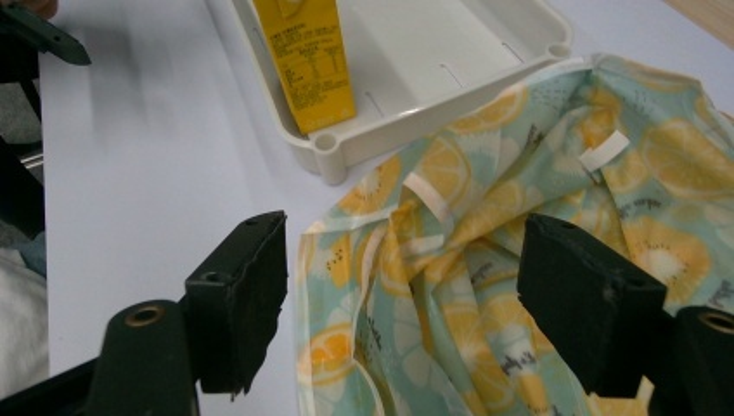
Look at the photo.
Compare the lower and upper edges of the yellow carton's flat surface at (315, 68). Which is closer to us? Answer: Upper.
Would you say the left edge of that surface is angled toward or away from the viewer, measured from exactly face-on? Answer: Toward.
